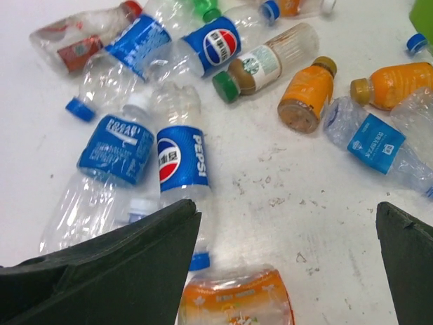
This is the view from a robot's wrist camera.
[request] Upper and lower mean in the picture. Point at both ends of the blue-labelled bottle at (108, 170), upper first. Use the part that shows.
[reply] (149, 92) and (63, 259)
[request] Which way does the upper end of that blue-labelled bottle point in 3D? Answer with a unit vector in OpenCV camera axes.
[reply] (0.32, -0.89, 0.33)
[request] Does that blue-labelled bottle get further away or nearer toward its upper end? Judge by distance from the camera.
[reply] further away
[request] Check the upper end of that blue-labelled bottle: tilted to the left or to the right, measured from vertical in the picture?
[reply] to the right
